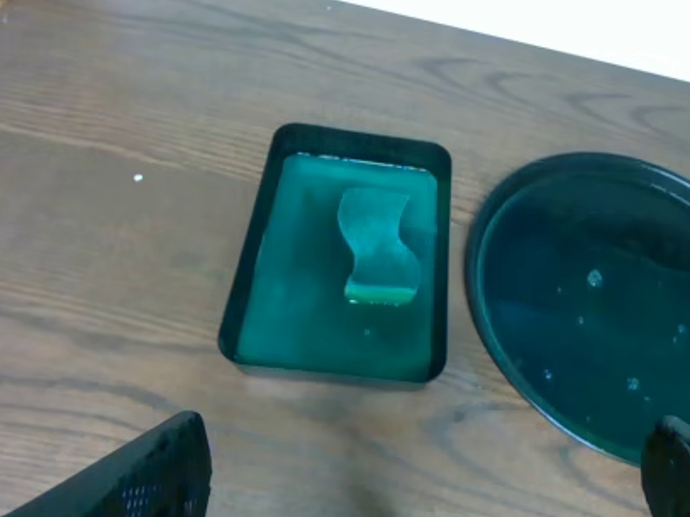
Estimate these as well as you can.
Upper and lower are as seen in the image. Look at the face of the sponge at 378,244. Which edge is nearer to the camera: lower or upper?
Lower.
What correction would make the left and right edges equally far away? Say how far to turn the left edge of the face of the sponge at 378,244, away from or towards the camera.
Turn it away from the camera by 4 degrees.
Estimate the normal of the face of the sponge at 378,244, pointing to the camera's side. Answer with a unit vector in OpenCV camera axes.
[0.00, -0.53, -0.85]
